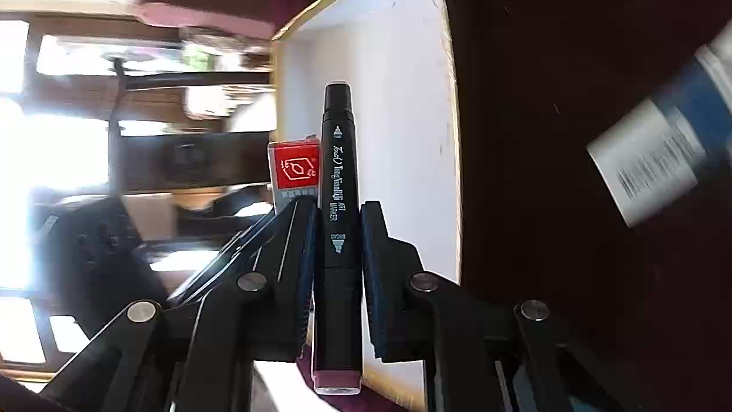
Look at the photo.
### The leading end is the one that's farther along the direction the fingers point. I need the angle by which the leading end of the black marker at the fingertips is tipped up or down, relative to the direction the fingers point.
up by 31°

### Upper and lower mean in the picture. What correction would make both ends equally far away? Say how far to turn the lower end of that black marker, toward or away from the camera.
turn it away from the camera by 32°

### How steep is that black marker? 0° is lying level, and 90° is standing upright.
26°

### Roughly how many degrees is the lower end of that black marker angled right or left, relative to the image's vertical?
left by 1°

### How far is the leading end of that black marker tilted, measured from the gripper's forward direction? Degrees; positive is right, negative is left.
1

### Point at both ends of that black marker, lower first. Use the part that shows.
(337, 394) and (340, 83)

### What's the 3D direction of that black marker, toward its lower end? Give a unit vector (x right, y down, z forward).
[0.04, 0.85, -0.52]

